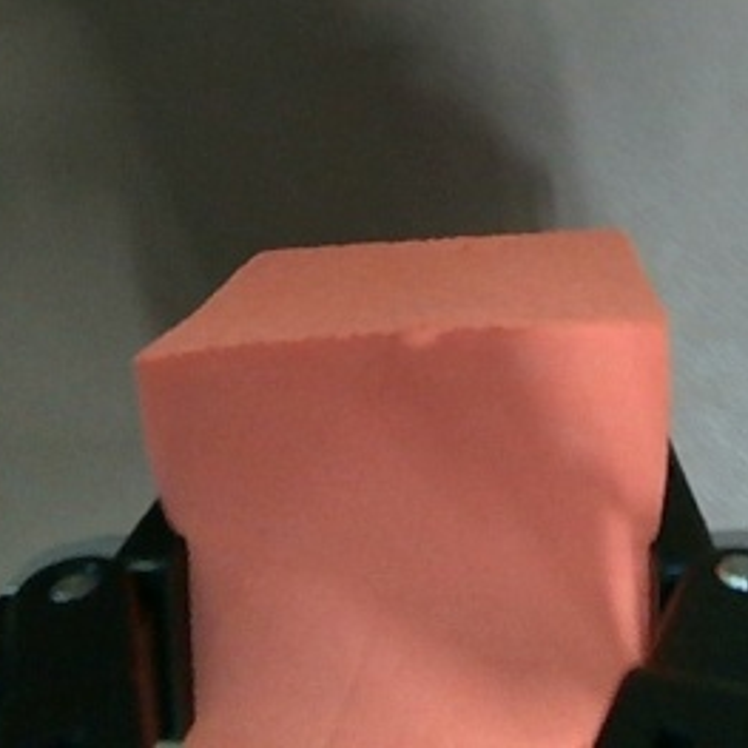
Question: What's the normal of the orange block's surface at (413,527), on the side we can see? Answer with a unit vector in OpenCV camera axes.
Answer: [-0.13, 0.31, -0.94]

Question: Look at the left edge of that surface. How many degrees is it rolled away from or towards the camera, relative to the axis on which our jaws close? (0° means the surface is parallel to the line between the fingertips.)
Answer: Away by 1°

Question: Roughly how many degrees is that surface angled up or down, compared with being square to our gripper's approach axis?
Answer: Up by 4°

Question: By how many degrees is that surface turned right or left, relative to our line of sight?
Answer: Left by 6°

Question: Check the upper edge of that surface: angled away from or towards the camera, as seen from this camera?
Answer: Towards

